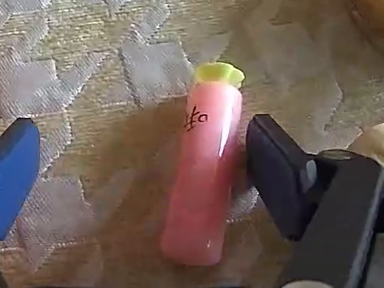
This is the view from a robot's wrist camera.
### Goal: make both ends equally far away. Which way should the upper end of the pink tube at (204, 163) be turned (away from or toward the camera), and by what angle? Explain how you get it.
Ends: upper (217, 61); lower (189, 265)
Axis, lower to upper (right, down, forward): x=0.13, y=-0.93, z=0.33
Result: turn it 18 deg toward the camera

